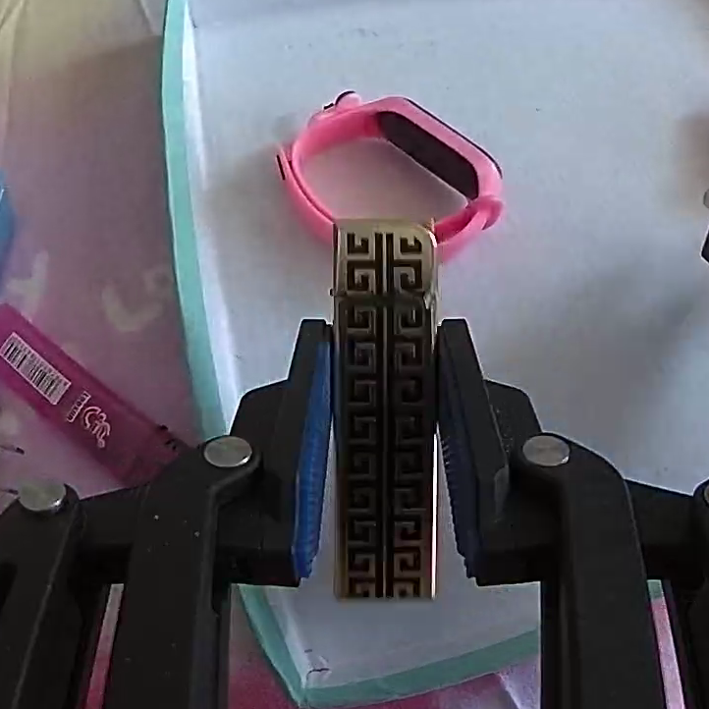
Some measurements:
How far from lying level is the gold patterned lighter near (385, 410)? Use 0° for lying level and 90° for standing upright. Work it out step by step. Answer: Ends: upper (381, 220); lower (389, 598)
Axis, lower to upper (right, down, forward): (-0.01, -1.00, 0.02)
Up: (0.04, -0.31, -0.95)
Result: 16°
